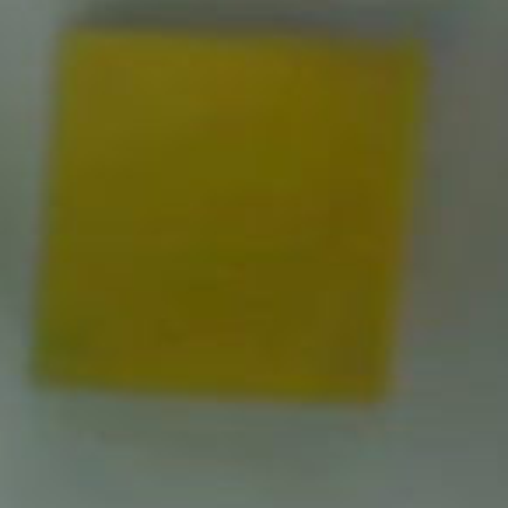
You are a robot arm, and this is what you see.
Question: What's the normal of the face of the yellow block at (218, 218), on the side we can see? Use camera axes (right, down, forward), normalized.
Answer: (0.12, 0.03, -0.99)

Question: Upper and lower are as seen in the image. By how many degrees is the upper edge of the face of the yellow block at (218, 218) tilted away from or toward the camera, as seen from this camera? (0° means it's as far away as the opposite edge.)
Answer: 1 degree toward the camera

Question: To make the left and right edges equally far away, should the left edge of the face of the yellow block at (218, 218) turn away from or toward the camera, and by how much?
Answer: turn it 6 degrees away from the camera

